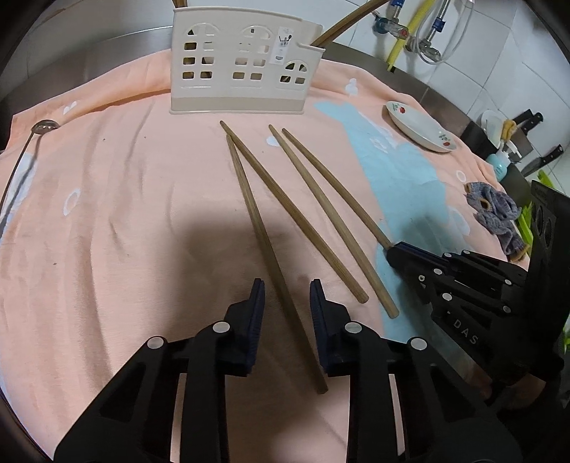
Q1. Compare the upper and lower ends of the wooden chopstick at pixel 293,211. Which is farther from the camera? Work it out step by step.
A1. Ends: upper 219,121; lower 365,302
Axis, lower to upper (right, down, forward): [-0.56, -0.75, 0.36]
Result: Upper.

